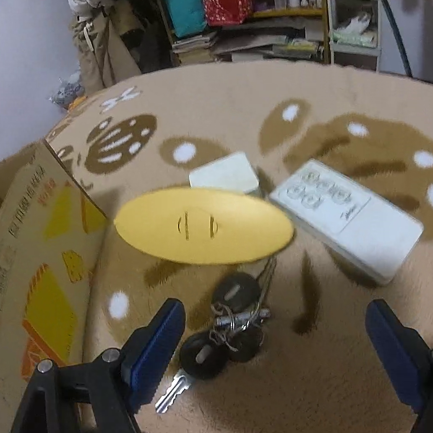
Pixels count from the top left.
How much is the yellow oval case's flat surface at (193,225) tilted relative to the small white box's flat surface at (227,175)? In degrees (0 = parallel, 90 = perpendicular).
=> 37°
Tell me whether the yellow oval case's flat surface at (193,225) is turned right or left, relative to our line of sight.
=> Left
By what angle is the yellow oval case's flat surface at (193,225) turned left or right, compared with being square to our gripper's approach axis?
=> 1° left
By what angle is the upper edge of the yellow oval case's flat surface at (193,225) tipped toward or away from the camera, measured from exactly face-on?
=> 5° toward
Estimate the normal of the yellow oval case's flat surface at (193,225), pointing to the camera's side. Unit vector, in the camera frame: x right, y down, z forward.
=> x=-0.23, y=0.05, z=-0.97
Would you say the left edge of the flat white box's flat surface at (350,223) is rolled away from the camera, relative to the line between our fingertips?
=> Yes
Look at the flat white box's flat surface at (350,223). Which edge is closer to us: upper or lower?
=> Lower
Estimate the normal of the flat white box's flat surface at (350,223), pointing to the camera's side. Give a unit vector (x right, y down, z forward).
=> x=-0.37, y=-0.56, z=-0.74
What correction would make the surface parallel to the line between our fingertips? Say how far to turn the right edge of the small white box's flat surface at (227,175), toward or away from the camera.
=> Turn it 6° away from the camera
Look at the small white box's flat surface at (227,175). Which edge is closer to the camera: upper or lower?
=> Lower
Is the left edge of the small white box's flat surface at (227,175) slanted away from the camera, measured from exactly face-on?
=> Yes
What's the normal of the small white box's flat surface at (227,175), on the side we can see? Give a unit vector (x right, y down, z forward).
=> x=-0.29, y=-0.56, z=-0.78
